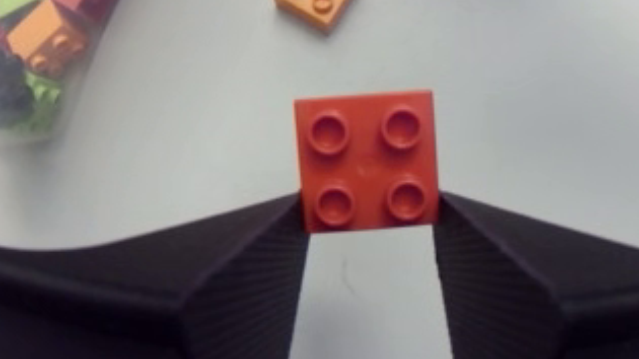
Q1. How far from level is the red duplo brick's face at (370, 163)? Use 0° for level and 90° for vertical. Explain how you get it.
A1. Normal (right, down, forward): x=-0.09, y=0.12, z=-0.99
Up: x=-0.04, y=0.03, z=-1.00
Result: 6°

